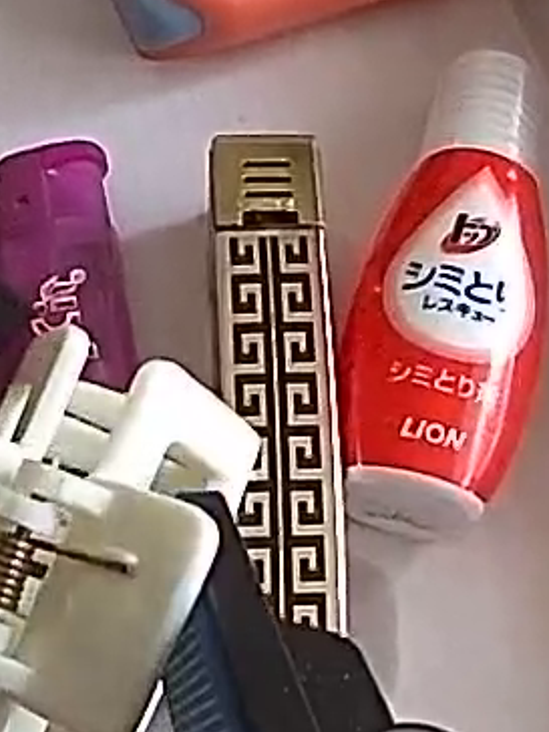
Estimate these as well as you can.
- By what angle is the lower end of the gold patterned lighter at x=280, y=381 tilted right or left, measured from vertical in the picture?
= 6 deg right
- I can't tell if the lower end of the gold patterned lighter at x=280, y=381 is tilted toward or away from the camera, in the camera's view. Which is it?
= toward
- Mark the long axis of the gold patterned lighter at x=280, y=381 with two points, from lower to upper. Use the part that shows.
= x=304, y=632 and x=247, y=130
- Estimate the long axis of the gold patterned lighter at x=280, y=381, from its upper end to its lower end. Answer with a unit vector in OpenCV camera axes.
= x=0.11, y=0.90, z=-0.42
